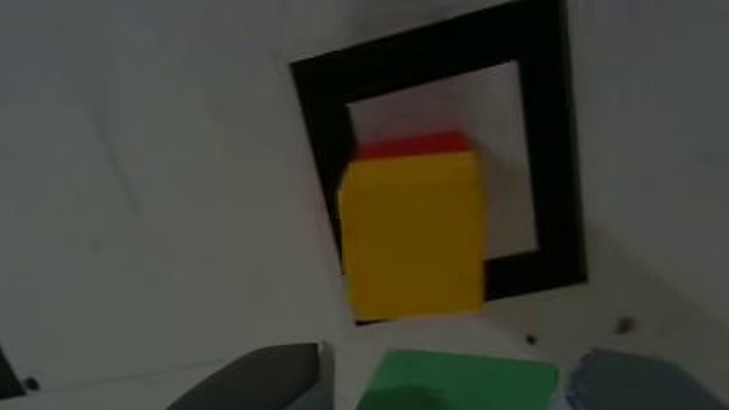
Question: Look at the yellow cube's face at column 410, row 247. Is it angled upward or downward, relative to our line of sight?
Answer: downward

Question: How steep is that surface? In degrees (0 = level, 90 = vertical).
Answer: 4°

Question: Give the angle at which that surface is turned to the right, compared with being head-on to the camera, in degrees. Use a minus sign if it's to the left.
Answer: -4

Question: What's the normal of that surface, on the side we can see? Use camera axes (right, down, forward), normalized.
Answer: [-0.12, 0.19, -0.97]

